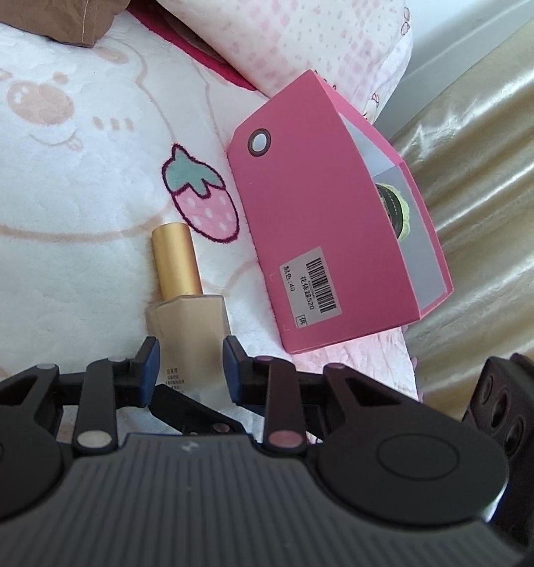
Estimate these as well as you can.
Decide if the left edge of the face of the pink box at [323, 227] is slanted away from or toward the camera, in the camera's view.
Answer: away
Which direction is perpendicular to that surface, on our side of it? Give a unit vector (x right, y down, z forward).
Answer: x=-0.62, y=0.02, z=-0.79
